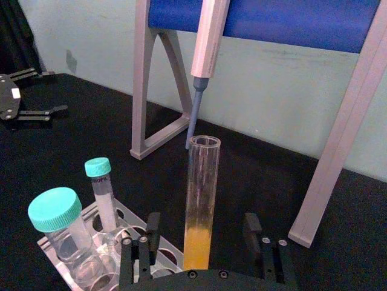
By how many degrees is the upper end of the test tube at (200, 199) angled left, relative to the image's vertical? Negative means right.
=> -4
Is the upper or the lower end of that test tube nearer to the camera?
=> The upper end
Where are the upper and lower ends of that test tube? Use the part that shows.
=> (205, 135) and (195, 271)
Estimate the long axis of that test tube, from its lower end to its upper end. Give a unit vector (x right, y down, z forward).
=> x=0.05, y=-0.91, z=-0.40
